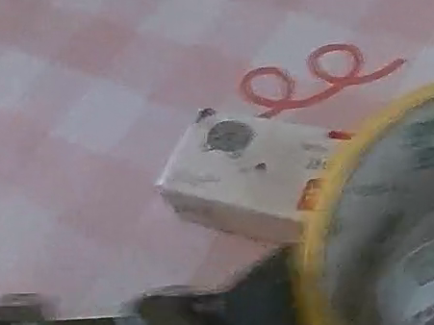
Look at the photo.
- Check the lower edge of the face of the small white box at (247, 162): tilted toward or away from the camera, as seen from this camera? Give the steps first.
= Normal (right, down, forward): x=-0.31, y=-0.55, z=-0.78
Result: Toward
